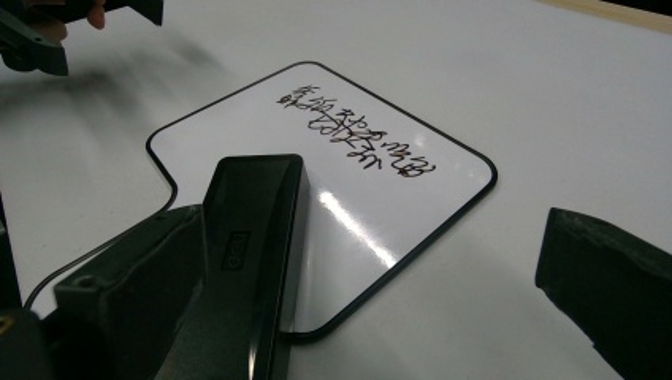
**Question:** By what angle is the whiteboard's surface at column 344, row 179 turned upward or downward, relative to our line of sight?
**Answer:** 42 degrees up

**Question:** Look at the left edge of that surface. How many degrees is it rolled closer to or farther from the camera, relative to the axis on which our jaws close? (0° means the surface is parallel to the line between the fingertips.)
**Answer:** 5 degrees farther

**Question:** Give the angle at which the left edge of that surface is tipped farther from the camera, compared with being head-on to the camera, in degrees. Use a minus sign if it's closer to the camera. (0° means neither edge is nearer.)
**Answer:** 5

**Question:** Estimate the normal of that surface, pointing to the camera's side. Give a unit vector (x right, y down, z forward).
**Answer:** [-0.08, -0.65, -0.76]

